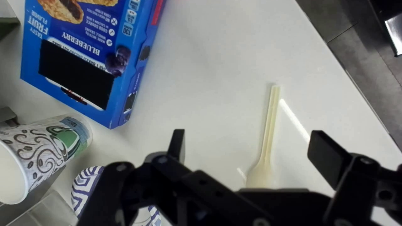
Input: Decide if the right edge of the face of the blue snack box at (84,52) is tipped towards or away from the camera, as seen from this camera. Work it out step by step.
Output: Normal (right, down, forward): x=-0.29, y=0.32, z=-0.90
Result: Towards
